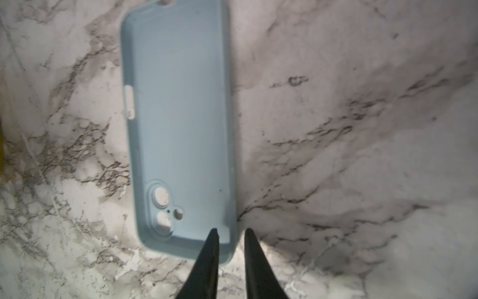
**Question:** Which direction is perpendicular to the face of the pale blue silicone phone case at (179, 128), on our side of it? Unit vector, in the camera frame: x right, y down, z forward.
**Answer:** (-0.31, 0.15, -0.94)

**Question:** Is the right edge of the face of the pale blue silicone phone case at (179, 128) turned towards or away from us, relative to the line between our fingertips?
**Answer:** towards

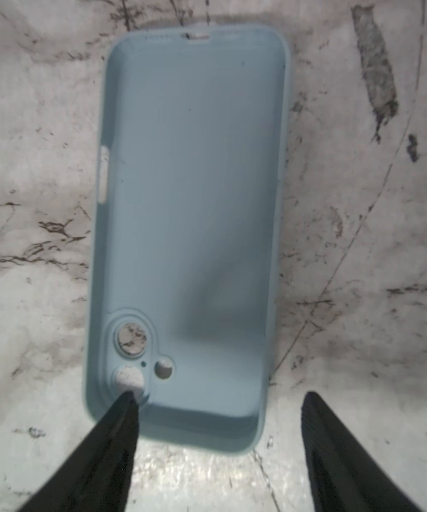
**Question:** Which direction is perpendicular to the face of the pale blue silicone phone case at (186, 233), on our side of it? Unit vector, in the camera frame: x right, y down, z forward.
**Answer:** (-0.22, 0.05, -0.97)

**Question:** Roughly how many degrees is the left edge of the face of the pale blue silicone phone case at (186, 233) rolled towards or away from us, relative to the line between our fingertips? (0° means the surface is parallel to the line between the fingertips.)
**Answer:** away by 12°

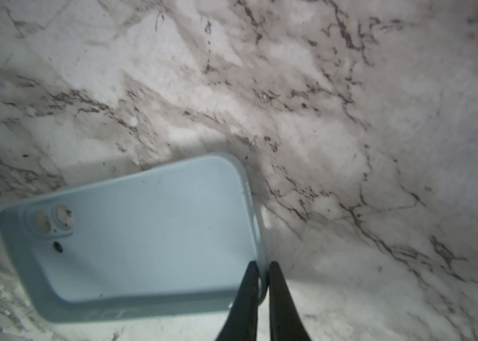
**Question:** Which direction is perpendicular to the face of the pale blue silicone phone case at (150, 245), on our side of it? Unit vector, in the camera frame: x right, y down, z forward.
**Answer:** (-0.29, 0.20, -0.94)

